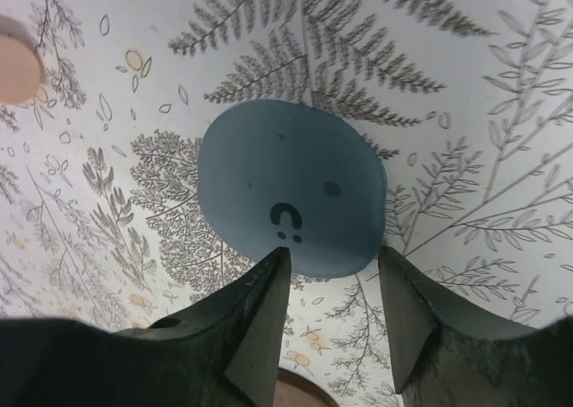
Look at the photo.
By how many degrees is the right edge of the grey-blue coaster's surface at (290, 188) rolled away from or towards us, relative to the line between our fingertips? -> towards us by 19°
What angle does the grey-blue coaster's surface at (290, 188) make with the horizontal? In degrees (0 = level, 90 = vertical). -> 1°
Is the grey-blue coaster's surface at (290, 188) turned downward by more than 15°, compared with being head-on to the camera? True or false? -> true
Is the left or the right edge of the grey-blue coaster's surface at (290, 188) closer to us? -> the right edge
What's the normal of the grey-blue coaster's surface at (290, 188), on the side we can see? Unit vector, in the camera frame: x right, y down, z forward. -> (-0.43, 0.56, -0.71)
